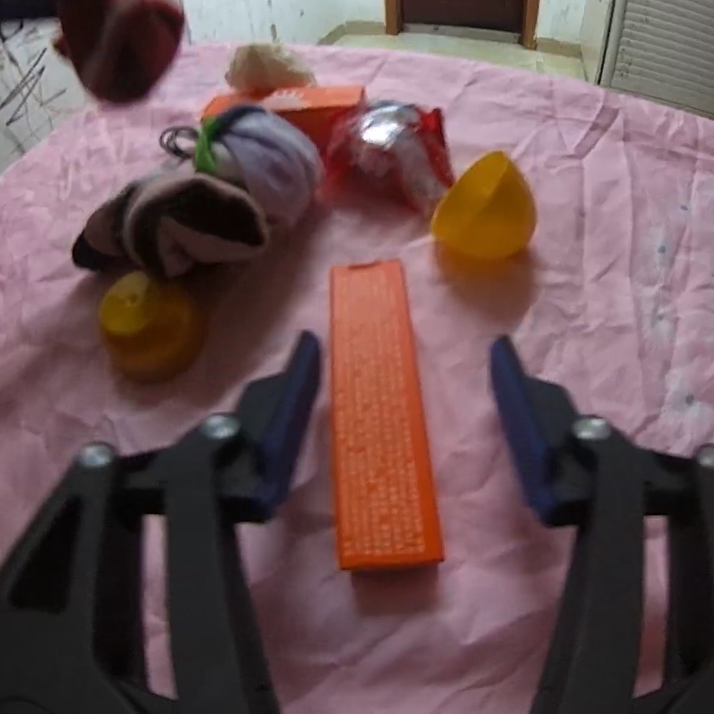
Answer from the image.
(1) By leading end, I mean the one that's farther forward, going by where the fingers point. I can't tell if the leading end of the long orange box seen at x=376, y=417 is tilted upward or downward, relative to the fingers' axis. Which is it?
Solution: up
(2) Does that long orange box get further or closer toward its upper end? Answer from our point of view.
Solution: further
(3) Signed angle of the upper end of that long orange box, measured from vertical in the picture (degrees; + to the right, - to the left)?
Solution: -4
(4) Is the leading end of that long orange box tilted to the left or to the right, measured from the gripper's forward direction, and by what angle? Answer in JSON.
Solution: {"direction": "left", "degrees": 6}
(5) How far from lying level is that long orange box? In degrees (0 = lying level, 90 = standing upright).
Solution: 0 degrees
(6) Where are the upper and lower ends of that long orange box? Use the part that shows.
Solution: x=367, y=261 and x=390, y=571
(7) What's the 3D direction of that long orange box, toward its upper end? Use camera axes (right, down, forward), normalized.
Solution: x=-0.03, y=-0.87, z=0.49
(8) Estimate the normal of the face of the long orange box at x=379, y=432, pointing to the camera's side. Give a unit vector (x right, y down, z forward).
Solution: x=-0.11, y=-0.49, z=-0.87
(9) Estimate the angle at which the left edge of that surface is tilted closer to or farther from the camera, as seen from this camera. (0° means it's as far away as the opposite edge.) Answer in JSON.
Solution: {"direction": "farther", "degrees": 4}
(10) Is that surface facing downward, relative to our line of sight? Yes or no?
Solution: no
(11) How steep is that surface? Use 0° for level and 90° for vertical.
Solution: 0 degrees
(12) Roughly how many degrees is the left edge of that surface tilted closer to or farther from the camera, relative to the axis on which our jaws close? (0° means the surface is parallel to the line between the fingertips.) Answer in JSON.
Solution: {"direction": "farther", "degrees": 1}
